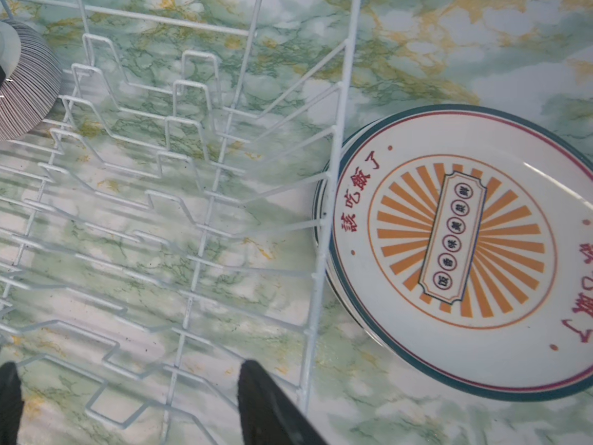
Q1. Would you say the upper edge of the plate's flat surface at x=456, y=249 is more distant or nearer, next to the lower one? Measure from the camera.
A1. more distant

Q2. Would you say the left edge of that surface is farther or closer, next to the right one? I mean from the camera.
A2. closer

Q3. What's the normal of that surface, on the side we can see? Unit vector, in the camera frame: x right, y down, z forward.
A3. x=0.28, y=-0.19, z=-0.94

